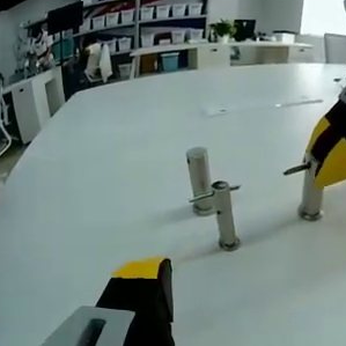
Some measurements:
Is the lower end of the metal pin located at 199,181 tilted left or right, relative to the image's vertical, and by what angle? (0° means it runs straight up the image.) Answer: 6° right
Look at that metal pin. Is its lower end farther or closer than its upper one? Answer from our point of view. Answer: farther
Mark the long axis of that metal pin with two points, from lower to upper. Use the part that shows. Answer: 203,215 and 196,147
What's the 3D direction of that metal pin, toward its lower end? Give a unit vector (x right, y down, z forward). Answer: x=0.13, y=0.86, z=0.49
